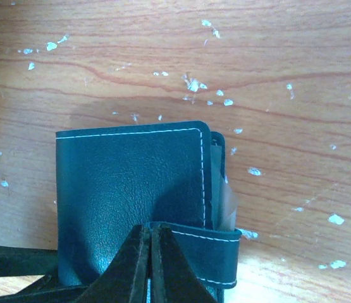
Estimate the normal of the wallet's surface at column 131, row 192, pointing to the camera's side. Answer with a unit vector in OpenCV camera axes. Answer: [-0.19, 0.04, -0.98]
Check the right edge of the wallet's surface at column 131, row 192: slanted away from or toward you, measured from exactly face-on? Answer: Toward
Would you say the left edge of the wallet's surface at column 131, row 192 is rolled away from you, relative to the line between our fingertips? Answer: Yes
